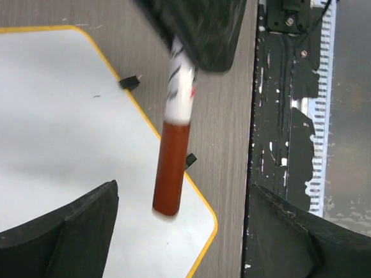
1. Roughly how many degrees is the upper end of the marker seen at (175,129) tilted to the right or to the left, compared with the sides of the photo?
8 degrees right.
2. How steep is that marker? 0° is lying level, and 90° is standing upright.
17 degrees.
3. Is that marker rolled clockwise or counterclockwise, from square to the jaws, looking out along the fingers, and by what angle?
10 degrees CW.
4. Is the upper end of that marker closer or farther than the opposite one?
Closer.
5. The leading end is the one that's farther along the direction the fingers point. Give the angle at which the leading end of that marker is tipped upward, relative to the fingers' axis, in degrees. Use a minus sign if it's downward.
58
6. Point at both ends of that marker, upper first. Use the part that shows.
(187,39) and (164,216)
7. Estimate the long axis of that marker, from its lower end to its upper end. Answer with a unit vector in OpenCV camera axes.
x=0.14, y=-0.96, z=-0.26
